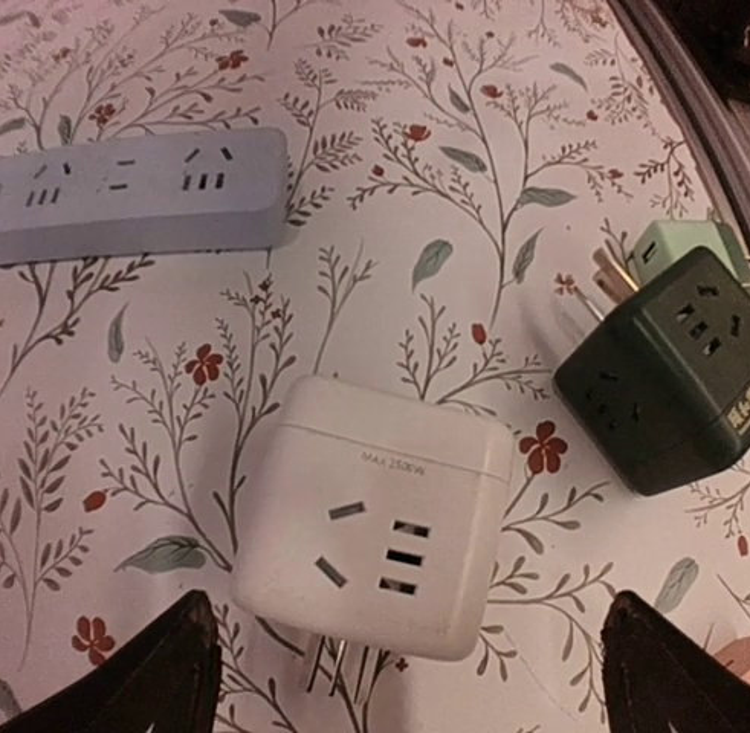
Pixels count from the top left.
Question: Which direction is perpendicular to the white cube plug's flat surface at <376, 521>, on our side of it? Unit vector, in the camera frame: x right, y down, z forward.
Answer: (0.05, -0.36, -0.93)

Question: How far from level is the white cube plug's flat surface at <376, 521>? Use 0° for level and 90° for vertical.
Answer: 1°

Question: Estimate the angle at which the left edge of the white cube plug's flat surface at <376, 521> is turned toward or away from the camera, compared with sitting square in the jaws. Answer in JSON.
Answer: {"direction": "toward", "degrees": 7}

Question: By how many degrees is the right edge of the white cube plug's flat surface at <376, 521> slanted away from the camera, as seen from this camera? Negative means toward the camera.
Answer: 3

